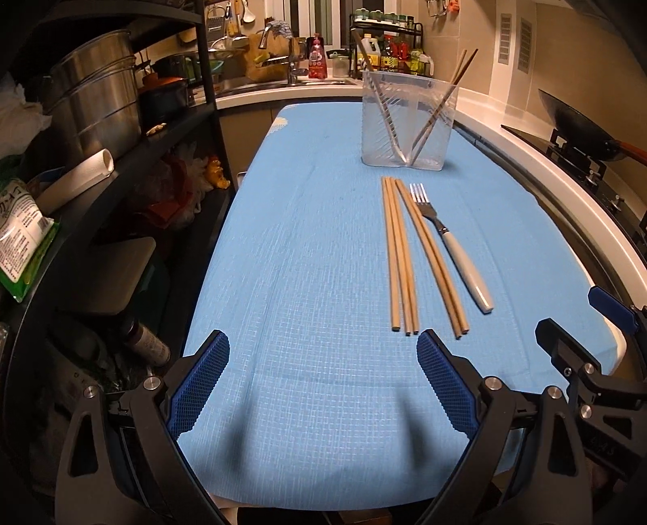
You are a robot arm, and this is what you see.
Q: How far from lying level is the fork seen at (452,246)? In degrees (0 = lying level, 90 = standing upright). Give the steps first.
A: Ends: upper (409,184); lower (489,312)
Axis, lower to upper (right, down, forward): (-0.07, -0.69, 0.72)
Up: (-0.02, -0.68, -0.73)
Result: 3°
